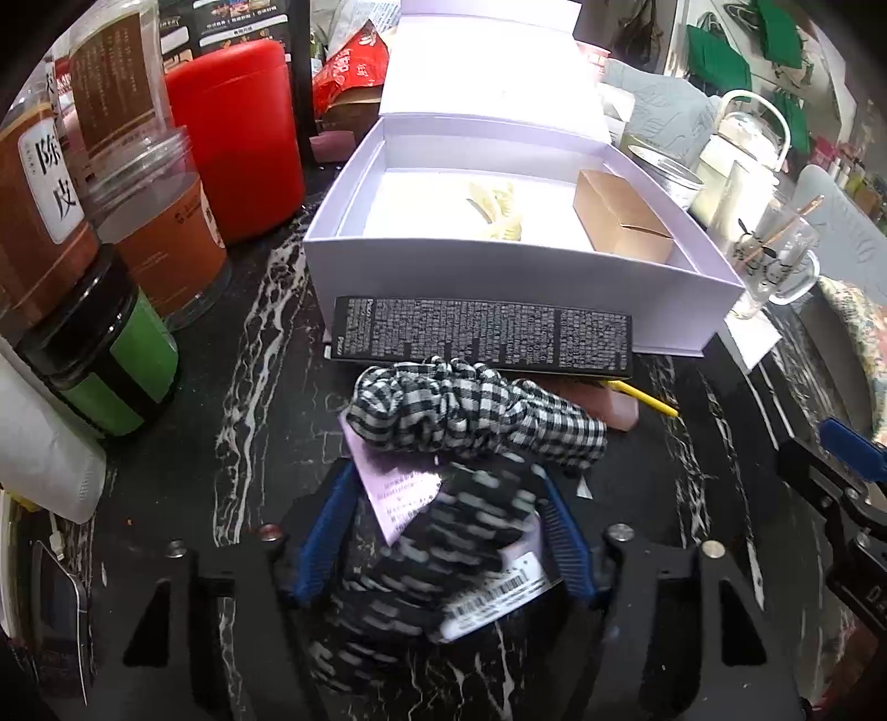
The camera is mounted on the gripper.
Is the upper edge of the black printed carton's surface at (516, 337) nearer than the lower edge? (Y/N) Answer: N
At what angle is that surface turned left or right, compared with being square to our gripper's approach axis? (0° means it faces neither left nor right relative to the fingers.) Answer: 6 deg left
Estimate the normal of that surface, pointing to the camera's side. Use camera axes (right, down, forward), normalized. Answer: [-0.08, -0.12, -0.99]
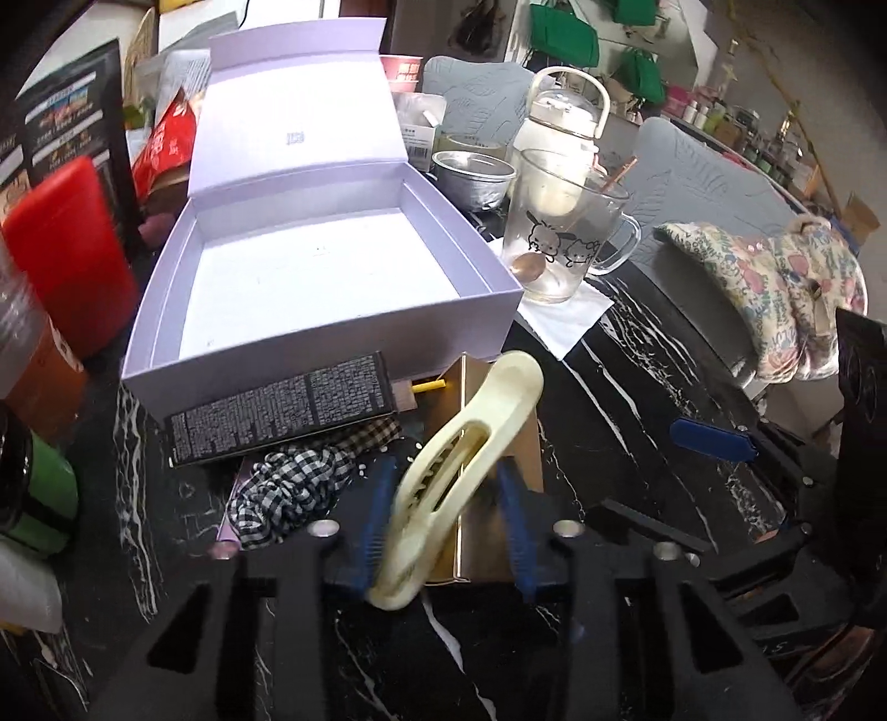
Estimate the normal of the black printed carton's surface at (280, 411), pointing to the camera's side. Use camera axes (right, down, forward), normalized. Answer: [0.01, -0.18, -0.98]
